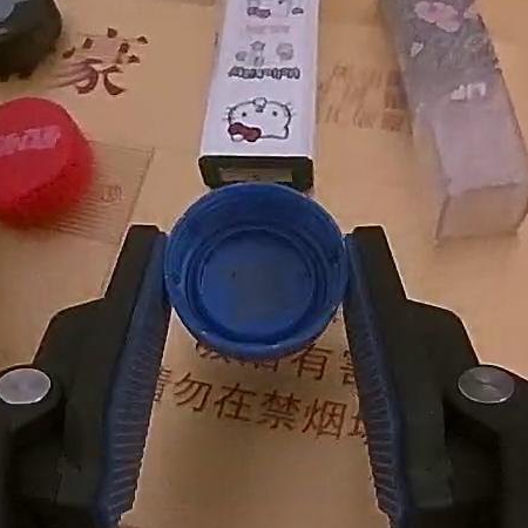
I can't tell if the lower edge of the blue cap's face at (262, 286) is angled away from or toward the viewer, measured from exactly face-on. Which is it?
toward
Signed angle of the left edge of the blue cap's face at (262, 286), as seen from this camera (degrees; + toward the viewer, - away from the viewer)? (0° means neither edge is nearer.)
-6
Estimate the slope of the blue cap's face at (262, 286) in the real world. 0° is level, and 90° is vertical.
17°
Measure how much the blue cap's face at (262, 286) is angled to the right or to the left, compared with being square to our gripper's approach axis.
8° left
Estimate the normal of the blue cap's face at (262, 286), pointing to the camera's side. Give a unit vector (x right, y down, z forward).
x=-0.10, y=-0.19, z=-0.98
